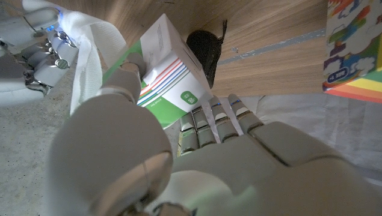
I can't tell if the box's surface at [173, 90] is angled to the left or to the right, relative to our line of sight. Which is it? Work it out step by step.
Normal (right, down, forward): [0.23, 0.73, -0.65]
Result: right
